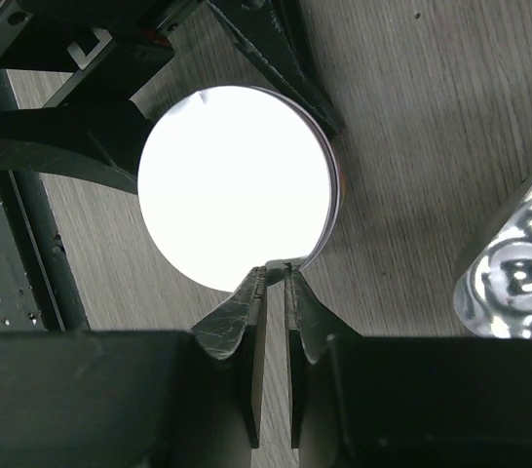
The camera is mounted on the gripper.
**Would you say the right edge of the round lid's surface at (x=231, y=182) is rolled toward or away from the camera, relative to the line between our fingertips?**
Toward.

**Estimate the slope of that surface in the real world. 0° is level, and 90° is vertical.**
2°.

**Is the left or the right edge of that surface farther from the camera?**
The left edge.

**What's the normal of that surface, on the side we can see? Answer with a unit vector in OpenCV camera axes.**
[-0.31, 0.17, -0.94]

